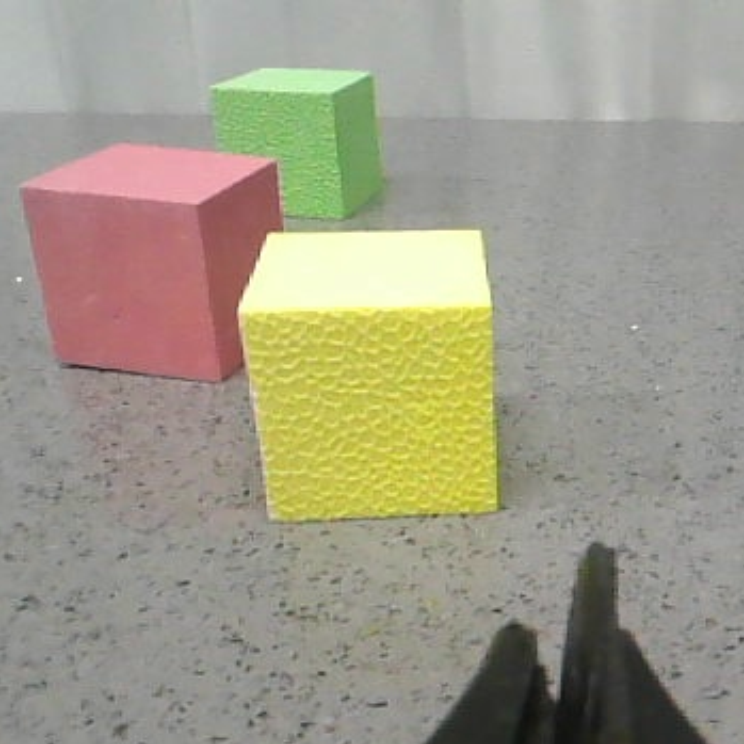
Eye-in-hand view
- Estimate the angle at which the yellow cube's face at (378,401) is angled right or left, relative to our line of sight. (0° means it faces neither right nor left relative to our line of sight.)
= 2° left.
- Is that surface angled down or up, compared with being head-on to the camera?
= Down.
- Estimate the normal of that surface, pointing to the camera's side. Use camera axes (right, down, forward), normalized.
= (-0.04, 0.37, -0.93)
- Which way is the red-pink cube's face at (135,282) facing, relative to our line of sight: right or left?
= Left.
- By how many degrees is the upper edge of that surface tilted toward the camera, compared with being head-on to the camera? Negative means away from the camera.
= 22
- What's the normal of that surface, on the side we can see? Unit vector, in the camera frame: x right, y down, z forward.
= (-0.34, 0.39, -0.86)
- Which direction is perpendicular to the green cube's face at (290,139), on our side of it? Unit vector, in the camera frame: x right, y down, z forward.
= (-0.30, 0.40, -0.86)
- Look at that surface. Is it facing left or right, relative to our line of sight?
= Left.
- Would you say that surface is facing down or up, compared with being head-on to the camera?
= Down.
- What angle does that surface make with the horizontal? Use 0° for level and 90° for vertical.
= 90°.
